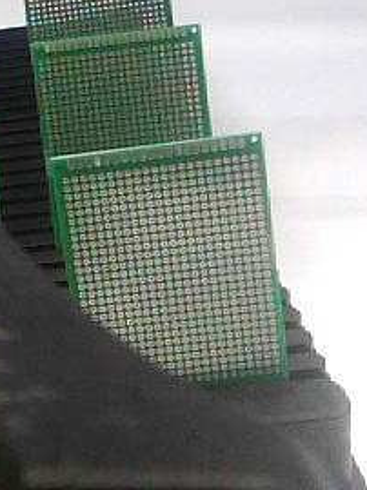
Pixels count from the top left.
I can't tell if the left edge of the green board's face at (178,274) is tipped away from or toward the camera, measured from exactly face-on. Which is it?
Toward

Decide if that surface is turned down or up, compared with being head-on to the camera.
Down

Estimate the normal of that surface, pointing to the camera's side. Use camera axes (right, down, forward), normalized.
(0.26, 0.41, -0.87)

